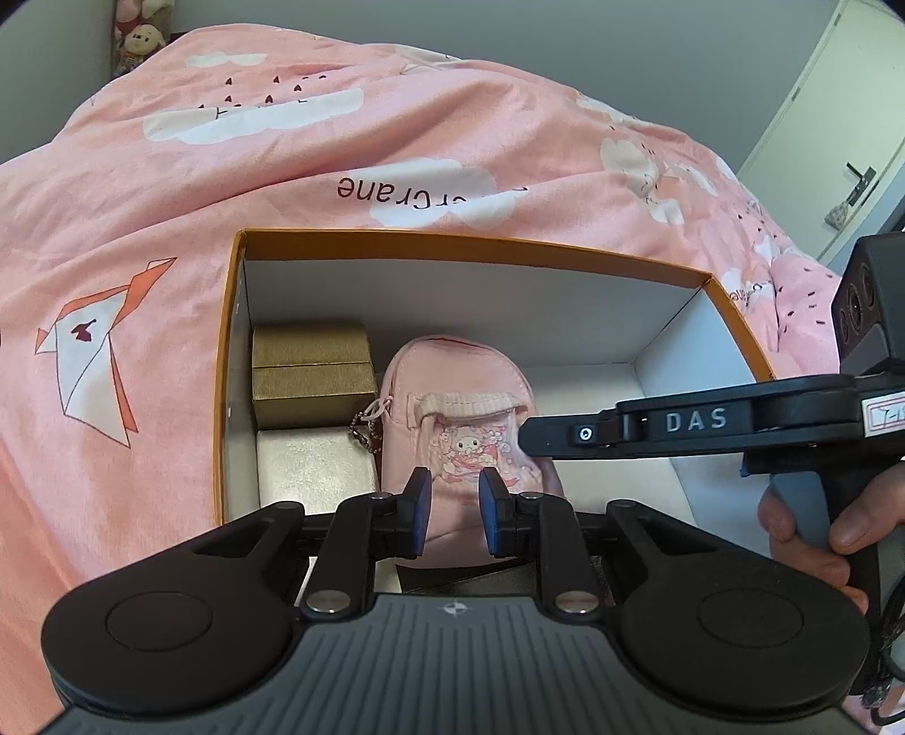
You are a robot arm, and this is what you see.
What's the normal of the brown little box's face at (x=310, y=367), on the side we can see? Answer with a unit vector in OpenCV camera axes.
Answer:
x=0.34, y=-0.52, z=-0.79
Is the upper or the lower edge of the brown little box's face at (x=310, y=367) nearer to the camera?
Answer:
Lower
